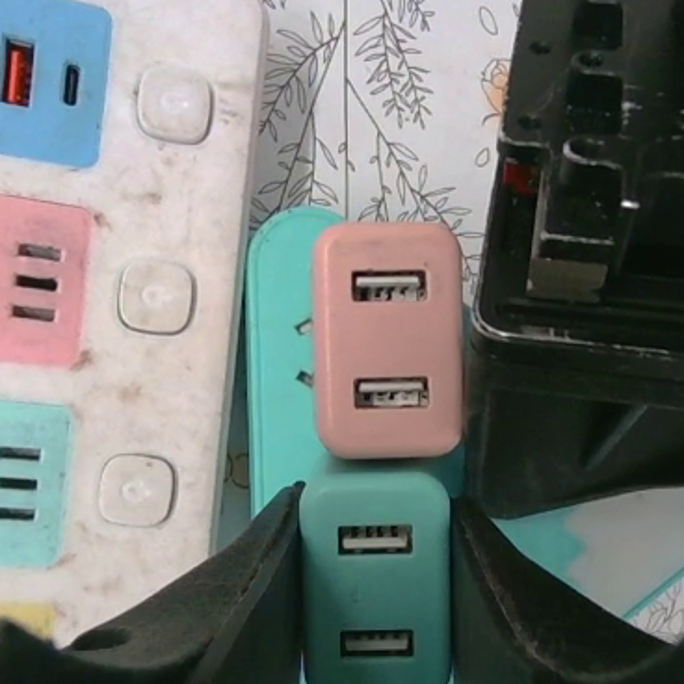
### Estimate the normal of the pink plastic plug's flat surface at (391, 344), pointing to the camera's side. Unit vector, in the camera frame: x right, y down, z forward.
[0.05, -0.07, -1.00]

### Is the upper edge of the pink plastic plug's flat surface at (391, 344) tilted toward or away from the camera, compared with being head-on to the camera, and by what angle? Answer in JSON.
{"direction": "away", "degrees": 4}

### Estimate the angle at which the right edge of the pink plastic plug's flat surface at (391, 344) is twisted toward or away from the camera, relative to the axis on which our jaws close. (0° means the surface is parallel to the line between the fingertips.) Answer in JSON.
{"direction": "away", "degrees": 7}

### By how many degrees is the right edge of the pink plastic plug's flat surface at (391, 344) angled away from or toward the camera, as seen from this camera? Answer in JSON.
{"direction": "away", "degrees": 7}

